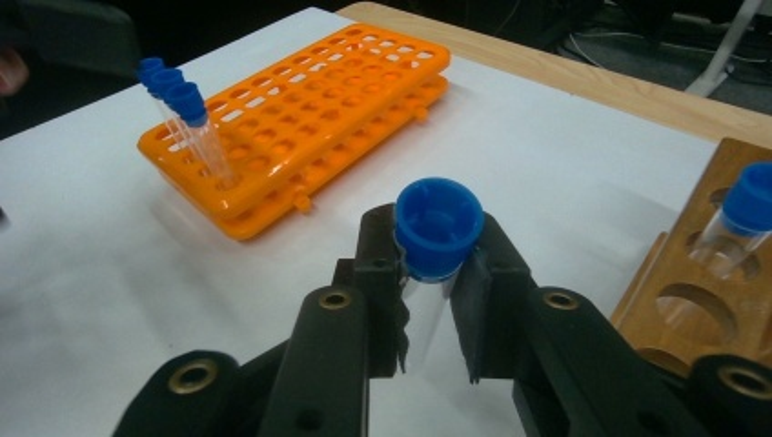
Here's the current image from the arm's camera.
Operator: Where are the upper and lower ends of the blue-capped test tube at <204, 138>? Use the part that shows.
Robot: <179, 84> and <228, 187>
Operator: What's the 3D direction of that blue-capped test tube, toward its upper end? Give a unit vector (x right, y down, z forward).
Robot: x=-0.02, y=-0.62, z=-0.78
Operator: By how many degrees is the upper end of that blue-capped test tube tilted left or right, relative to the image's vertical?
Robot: 26° left.
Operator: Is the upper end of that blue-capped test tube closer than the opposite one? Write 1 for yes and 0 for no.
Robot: 1
